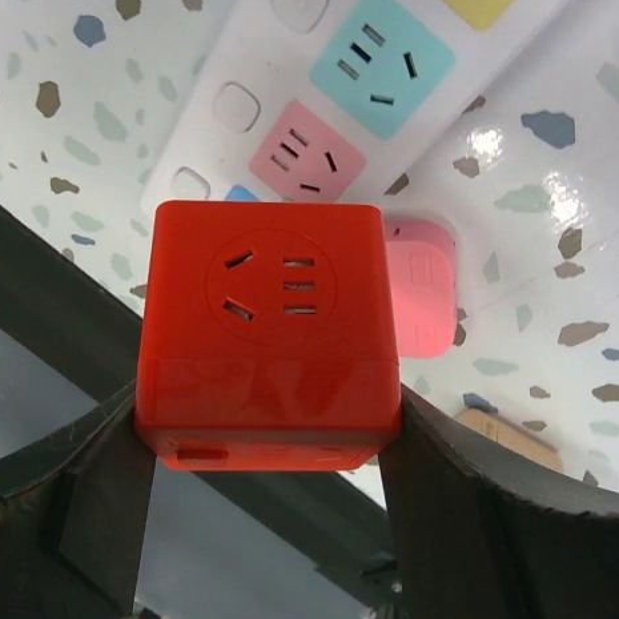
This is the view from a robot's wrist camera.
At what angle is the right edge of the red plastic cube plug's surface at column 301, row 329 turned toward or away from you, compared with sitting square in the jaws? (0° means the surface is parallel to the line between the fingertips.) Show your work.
Normal (right, down, forward): x=0.11, y=-0.44, z=-0.89
Line between the fingertips: x=1.00, y=0.00, z=0.07
Result: 3° away

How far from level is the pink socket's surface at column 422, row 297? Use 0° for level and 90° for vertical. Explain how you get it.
Normal (right, down, forward): x=-0.29, y=0.61, z=-0.74
Up: x=-0.30, y=0.60, z=-0.74
Result: 1°

